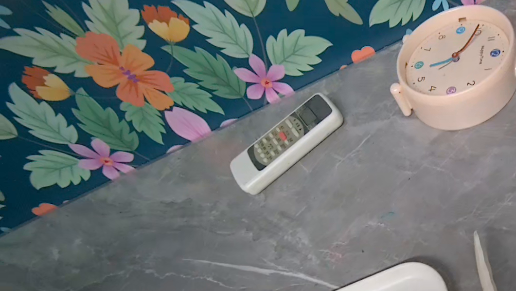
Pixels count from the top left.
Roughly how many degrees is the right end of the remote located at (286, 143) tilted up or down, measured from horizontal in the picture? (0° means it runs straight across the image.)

up by 39°

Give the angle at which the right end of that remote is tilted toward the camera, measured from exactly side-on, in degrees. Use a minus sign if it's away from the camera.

6

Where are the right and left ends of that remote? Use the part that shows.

(334, 104) and (236, 184)

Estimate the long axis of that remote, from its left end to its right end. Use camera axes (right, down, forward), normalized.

x=0.74, y=-0.66, z=-0.15

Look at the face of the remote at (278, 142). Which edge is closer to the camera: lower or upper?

lower

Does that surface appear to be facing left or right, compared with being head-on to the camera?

left

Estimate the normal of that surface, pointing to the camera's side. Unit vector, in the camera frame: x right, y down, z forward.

x=-0.64, y=-0.59, z=-0.49

